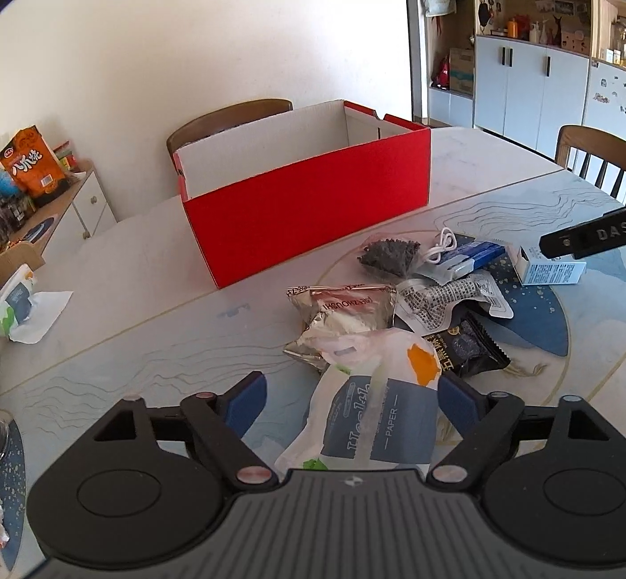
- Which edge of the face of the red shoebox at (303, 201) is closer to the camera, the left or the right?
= left
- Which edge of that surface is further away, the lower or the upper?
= lower
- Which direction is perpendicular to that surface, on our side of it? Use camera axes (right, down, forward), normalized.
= (0.42, 0.61, -0.67)
